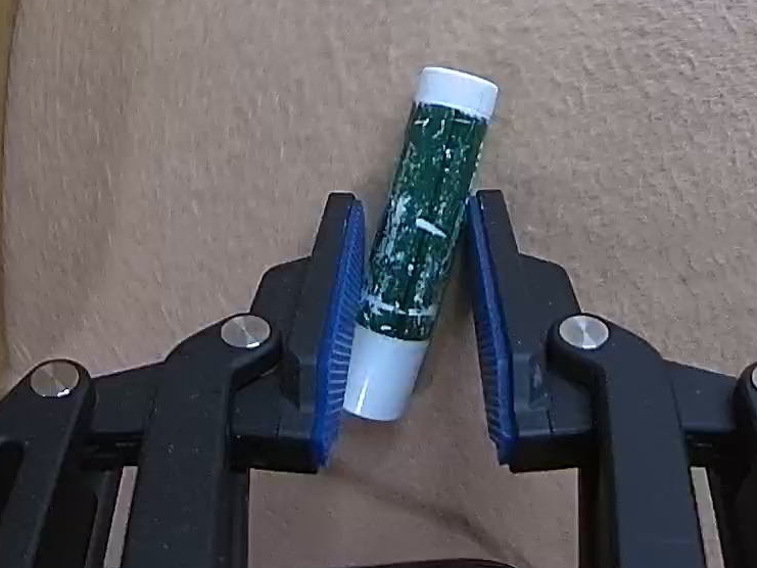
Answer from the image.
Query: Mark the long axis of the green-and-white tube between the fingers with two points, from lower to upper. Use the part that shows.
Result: (370, 419) and (457, 71)
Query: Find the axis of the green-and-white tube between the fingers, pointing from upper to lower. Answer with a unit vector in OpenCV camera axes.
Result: (-0.23, 0.95, 0.19)
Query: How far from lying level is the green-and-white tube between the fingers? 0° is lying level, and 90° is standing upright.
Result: 1 degree
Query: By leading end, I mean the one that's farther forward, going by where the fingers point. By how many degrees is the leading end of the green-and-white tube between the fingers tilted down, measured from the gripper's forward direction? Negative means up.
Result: -65
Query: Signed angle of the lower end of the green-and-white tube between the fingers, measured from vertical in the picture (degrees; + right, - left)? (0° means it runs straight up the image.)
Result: -14
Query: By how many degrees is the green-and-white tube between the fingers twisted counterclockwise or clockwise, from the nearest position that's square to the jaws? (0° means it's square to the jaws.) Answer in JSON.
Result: {"direction": "clockwise", "degrees": 15}
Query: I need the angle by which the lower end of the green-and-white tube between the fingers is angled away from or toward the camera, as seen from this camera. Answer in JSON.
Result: {"direction": "away", "degrees": 8}
